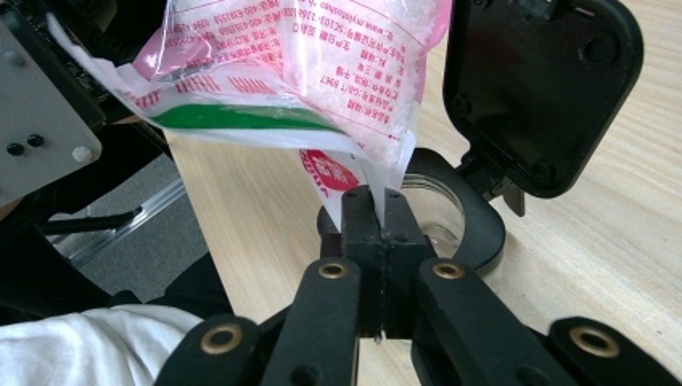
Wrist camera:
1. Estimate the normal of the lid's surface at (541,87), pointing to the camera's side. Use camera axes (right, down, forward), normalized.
x=-0.90, y=0.40, z=-0.14
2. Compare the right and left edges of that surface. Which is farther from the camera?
Left.
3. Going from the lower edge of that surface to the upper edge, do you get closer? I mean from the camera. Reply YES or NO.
YES
